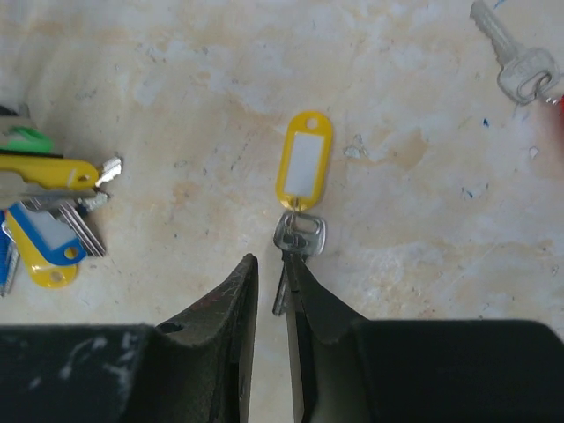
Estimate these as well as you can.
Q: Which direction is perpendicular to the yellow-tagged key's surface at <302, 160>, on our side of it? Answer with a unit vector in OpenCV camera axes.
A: (-0.10, 0.02, -0.99)
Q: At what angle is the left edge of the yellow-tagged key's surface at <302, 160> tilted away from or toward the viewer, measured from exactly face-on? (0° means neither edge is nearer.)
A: 3 degrees away.
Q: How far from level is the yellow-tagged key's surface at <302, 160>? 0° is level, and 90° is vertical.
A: 1 degree.
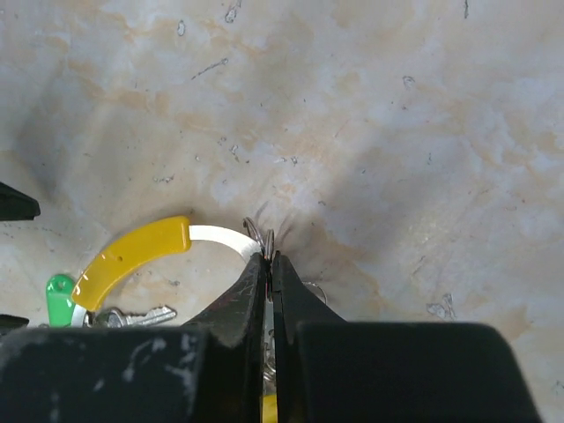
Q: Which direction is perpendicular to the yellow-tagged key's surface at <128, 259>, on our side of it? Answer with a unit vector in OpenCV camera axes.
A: (-0.24, 0.09, -0.97)
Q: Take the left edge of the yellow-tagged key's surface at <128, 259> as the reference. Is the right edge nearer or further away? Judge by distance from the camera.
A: Nearer.
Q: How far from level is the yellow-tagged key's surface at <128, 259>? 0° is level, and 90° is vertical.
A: 5 degrees.
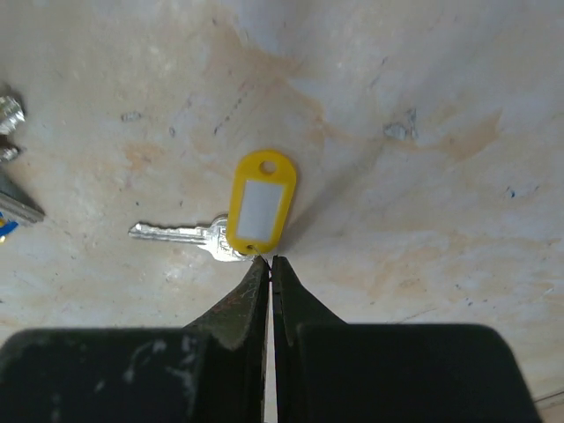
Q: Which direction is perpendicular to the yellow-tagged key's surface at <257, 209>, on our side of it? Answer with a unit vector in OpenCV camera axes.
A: (0.00, 0.62, -0.78)
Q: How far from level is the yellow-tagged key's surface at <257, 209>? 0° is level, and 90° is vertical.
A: 4 degrees.
